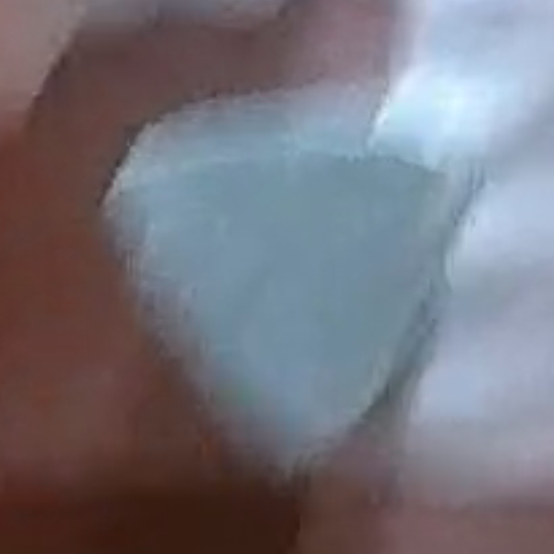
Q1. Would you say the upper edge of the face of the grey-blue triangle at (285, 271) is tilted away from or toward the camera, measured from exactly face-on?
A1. away

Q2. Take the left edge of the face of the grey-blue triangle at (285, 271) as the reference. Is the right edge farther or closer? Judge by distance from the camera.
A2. closer

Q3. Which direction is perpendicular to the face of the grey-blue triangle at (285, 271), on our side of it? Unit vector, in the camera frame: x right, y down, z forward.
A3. x=-0.19, y=-0.19, z=-0.96

